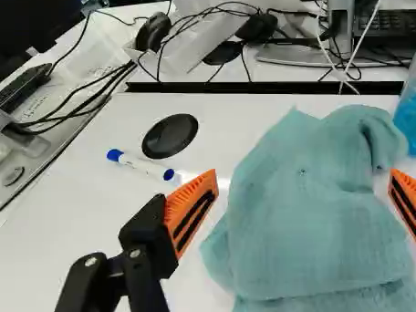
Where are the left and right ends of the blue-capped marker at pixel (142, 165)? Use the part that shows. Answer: (107, 152) and (173, 176)
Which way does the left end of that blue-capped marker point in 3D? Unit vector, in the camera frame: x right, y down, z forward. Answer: x=-0.75, y=-0.26, z=0.60
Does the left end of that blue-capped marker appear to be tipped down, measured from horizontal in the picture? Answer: No.
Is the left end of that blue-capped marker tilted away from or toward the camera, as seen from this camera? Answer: Away.
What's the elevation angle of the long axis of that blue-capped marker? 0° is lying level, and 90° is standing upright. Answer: 0 degrees.
